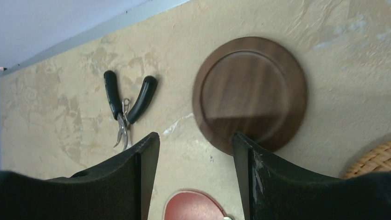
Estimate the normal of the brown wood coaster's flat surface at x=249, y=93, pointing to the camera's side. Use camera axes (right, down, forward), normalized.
[-0.48, -0.01, -0.88]

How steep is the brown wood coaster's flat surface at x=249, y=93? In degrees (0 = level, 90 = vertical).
6 deg

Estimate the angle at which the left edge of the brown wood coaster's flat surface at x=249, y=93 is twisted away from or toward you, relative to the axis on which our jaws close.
28 deg away

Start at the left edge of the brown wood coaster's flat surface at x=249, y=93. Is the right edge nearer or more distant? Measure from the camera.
nearer

